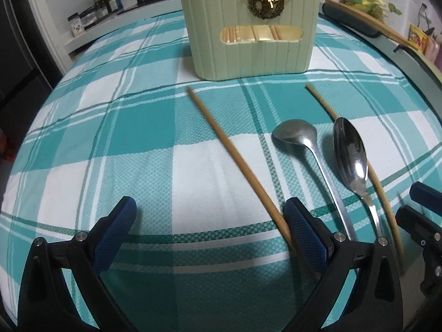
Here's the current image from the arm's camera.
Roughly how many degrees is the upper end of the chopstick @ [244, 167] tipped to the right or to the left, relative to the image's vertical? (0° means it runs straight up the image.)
left by 34 deg

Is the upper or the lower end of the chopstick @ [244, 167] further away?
upper

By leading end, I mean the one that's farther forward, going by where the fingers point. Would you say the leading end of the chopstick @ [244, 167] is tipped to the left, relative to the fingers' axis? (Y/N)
Y

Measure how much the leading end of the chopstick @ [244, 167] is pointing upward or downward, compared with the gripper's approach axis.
up by 34 deg

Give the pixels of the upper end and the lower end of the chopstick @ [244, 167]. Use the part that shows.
[186, 87] and [297, 249]

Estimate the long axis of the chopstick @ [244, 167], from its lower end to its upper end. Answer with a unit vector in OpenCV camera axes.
x=-0.46, y=-0.75, z=0.48

